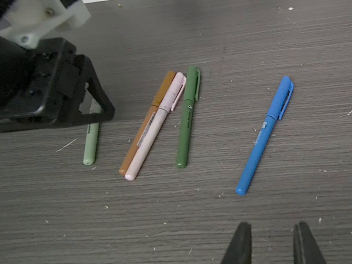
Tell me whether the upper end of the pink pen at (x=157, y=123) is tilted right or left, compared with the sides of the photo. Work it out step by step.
Ends: upper (x=184, y=74); lower (x=126, y=179)
Result: right

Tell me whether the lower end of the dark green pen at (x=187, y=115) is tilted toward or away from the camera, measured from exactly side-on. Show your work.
Ends: lower (x=180, y=168); upper (x=194, y=66)
Axis, upper to lower (right, down, forward): x=-0.12, y=0.84, z=-0.52
Result: toward the camera

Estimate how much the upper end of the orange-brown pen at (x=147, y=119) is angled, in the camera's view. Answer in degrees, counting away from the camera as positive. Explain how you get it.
Ends: upper (x=172, y=71); lower (x=120, y=174)
Axis, lower to upper (right, down, forward): x=0.33, y=-0.85, z=0.40
Result: 25

